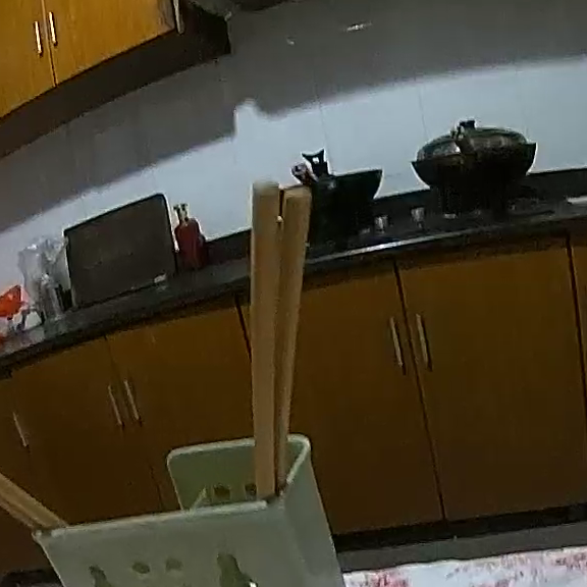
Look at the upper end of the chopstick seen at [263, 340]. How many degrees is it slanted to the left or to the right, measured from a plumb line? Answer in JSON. {"direction": "right", "degrees": 13}
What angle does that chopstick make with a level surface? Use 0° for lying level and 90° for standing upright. 62°
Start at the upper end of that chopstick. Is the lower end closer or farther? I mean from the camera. farther
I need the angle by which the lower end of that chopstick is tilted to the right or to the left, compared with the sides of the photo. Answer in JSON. {"direction": "left", "degrees": 1}
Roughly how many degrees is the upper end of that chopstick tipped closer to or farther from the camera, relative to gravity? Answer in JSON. {"direction": "closer", "degrees": 26}
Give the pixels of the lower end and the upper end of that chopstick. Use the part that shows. [266, 499] and [269, 181]
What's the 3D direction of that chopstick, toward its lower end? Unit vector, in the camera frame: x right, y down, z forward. [-0.03, 0.86, 0.51]
